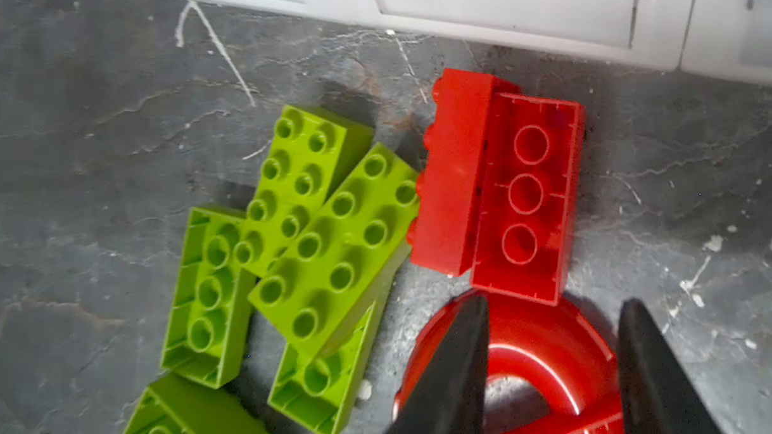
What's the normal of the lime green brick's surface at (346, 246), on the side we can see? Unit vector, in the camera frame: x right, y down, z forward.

(-0.34, -0.13, -0.93)

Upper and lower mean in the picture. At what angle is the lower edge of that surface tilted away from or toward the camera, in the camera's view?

Toward by 5°

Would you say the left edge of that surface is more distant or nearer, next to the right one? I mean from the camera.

More distant

